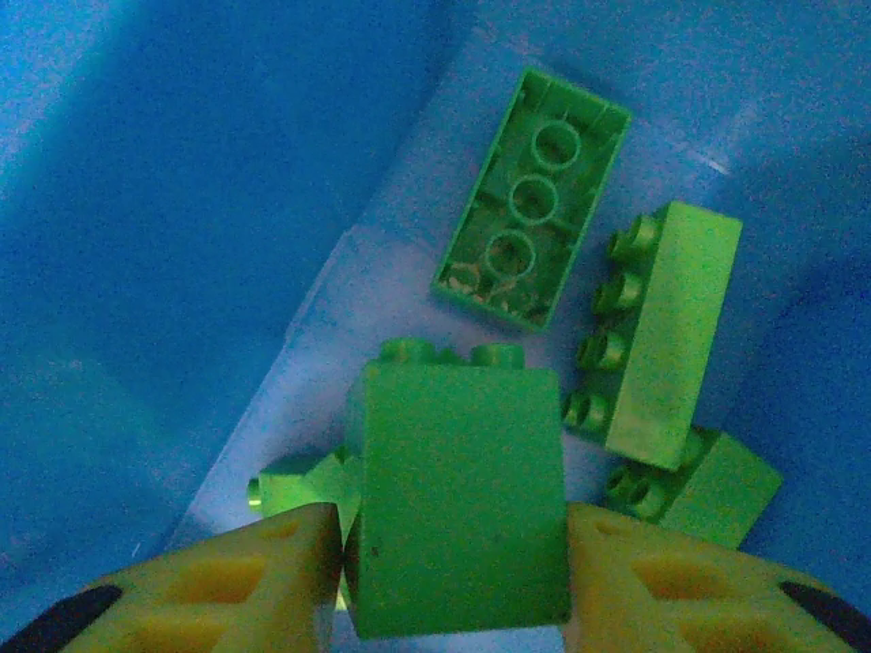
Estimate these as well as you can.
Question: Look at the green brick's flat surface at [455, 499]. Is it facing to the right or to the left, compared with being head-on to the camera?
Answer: Right.

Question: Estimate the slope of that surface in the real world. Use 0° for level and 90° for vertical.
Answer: 15°.

